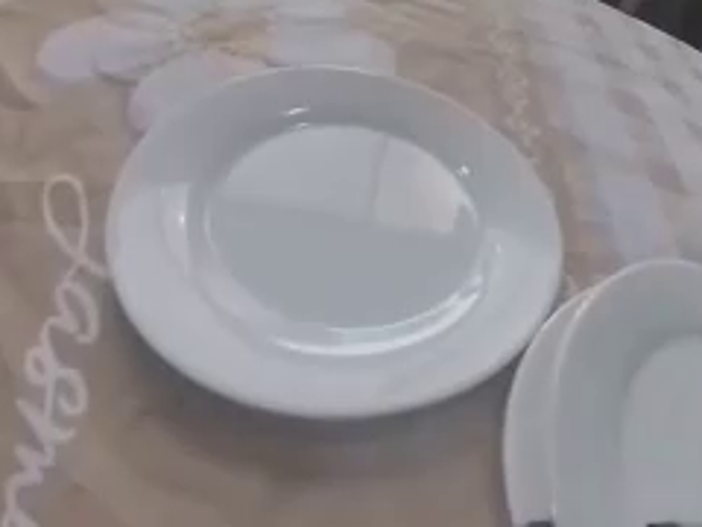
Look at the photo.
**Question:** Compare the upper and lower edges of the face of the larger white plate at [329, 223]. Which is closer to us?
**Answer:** the lower edge

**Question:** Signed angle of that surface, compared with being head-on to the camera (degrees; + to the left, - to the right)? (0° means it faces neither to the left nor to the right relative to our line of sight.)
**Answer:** -1

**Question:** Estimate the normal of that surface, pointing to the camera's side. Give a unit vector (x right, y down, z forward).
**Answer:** x=0.04, y=-0.60, z=-0.80

